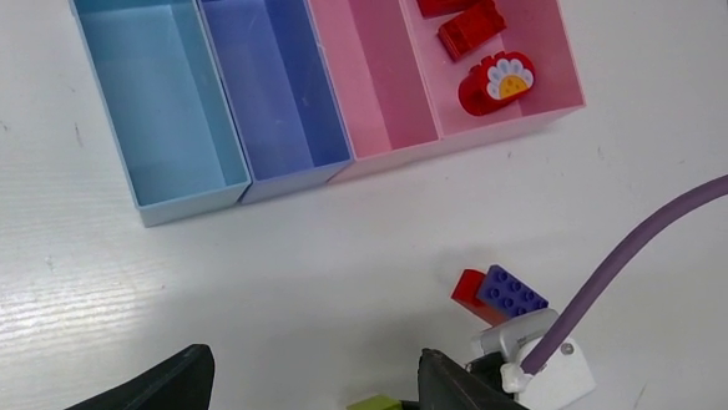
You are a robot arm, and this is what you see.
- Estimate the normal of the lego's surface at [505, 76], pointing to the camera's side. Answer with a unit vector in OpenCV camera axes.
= x=0.36, y=-0.23, z=-0.90
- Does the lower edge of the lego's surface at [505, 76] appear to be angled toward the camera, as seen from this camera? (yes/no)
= Yes.
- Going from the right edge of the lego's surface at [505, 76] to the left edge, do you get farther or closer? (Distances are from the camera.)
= Closer.
